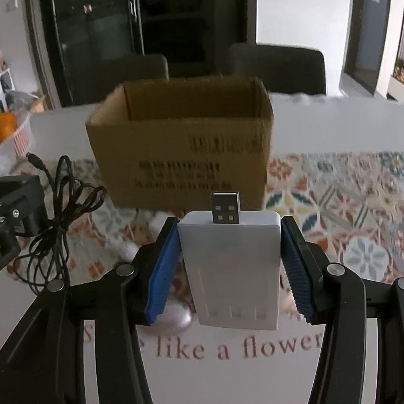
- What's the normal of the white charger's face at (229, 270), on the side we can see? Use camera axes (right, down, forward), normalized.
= [-0.27, 0.25, -0.93]
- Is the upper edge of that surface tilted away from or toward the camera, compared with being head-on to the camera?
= Toward
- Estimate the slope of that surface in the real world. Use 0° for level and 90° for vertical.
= 58 degrees
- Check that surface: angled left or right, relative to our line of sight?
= Left
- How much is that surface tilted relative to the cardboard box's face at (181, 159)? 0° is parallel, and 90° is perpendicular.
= 33 degrees
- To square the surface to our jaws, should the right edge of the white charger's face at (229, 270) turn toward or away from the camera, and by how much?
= Turn it away from the camera by 10 degrees
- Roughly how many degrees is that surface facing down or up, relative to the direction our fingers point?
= Up by 10 degrees
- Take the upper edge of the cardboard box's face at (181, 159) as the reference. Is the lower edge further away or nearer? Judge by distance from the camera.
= Further away
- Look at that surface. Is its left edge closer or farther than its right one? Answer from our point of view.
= Farther
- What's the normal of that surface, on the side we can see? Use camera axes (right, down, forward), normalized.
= [-0.13, 0.73, -0.66]
